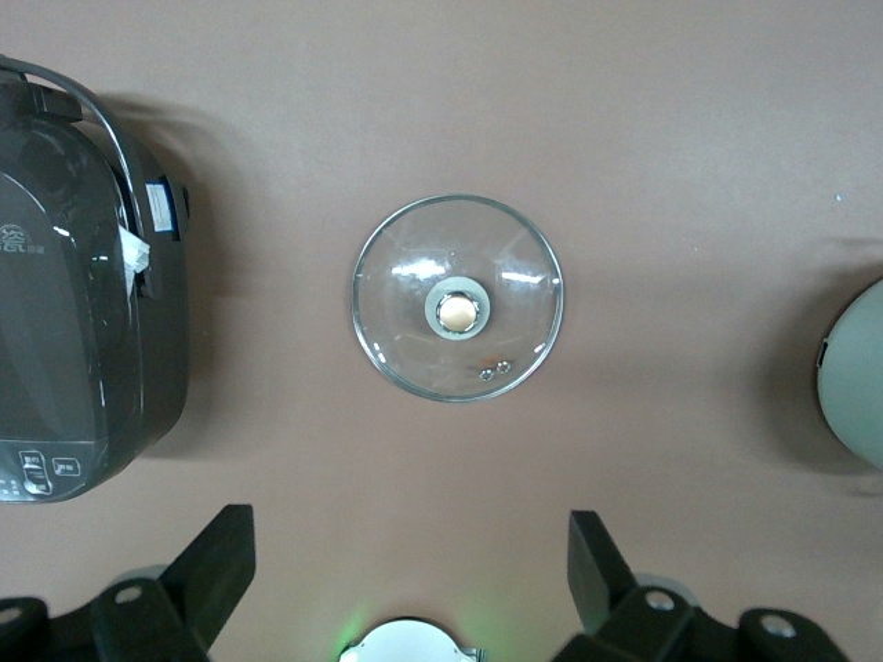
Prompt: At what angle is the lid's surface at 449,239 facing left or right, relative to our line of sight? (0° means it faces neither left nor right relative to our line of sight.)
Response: 0°

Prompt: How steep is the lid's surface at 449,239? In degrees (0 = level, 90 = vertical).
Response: 0°

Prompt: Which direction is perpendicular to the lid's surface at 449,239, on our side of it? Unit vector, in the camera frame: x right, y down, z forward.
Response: x=-0.02, y=0.22, z=-0.97

